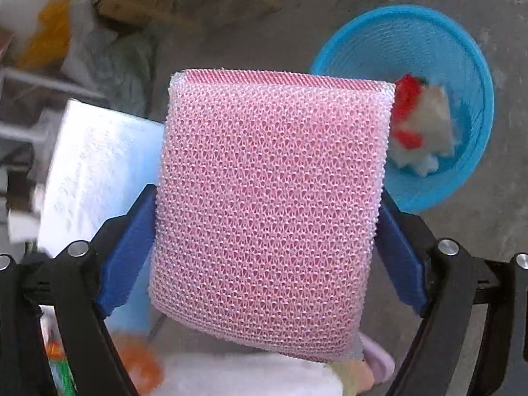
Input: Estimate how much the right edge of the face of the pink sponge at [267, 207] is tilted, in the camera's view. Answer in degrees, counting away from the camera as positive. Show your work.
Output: Normal (right, down, forward): x=-0.17, y=0.10, z=-0.98
Result: -9
